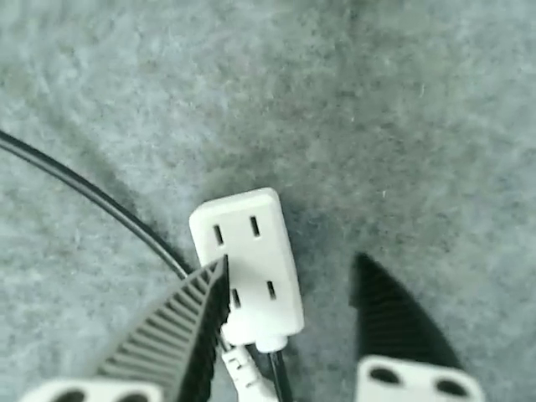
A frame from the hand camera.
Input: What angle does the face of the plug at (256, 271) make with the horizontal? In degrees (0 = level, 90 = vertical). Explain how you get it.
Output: Normal (right, down, forward): (0.01, 0.20, -0.98)
Up: (0.09, 0.17, -0.98)
Result: 5°
